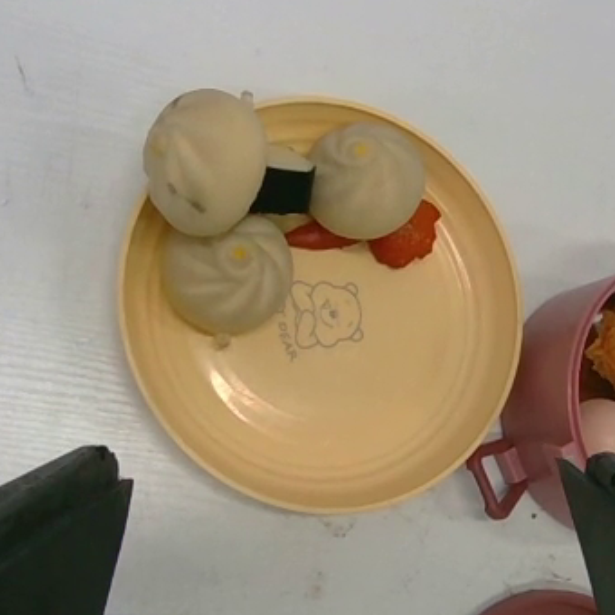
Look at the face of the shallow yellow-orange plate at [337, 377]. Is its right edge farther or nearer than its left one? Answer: farther
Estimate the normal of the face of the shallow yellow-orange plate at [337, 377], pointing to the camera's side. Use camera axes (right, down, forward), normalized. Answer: x=0.27, y=-0.21, z=-0.94
